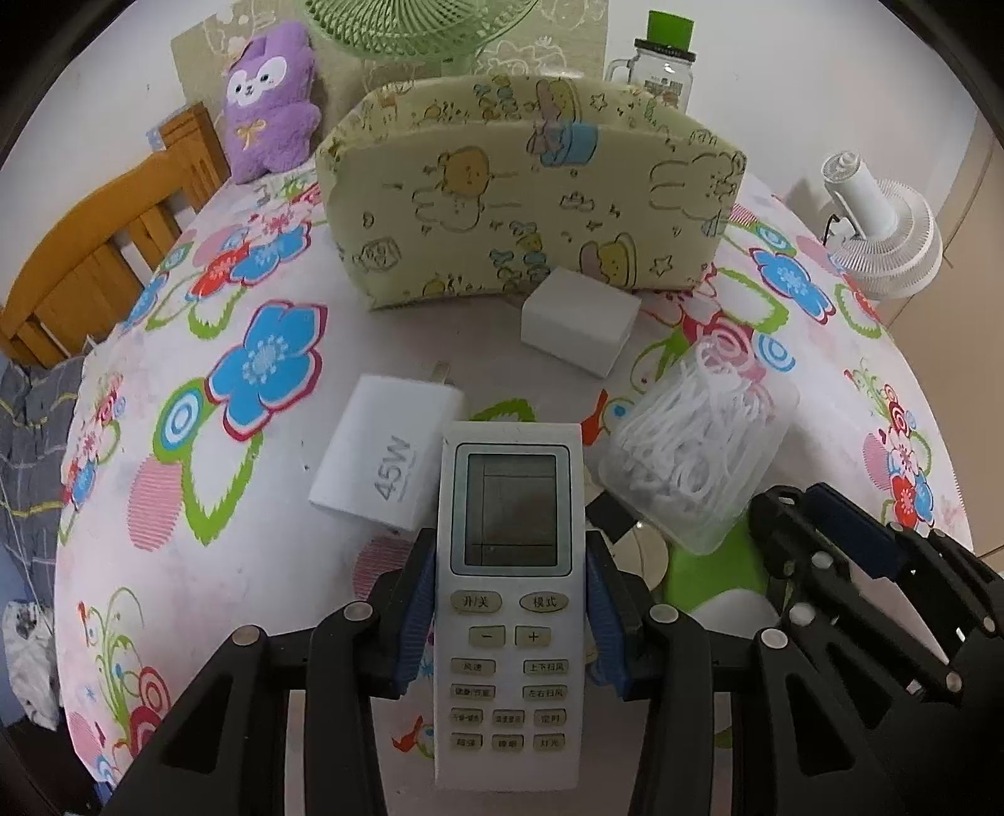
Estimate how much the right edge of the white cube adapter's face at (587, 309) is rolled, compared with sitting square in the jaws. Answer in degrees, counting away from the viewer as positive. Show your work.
Normal (right, down, forward): x=-0.01, y=-0.52, z=-0.86
Line between the fingertips: x=1.00, y=0.01, z=0.00
Result: -1

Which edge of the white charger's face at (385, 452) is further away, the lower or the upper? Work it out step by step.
Normal (right, down, forward): x=-0.04, y=-0.53, z=-0.85
Result: Upper

